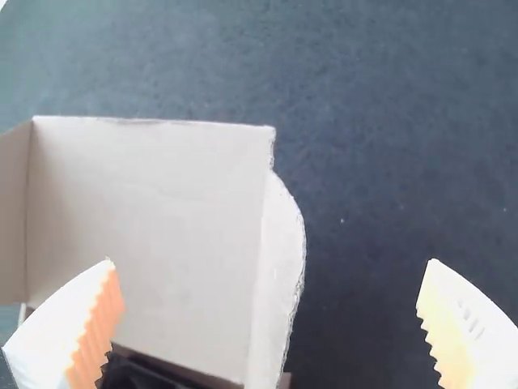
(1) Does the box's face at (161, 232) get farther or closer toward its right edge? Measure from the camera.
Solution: closer
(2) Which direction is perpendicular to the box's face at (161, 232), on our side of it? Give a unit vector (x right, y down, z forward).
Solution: [-0.30, -0.03, -0.95]
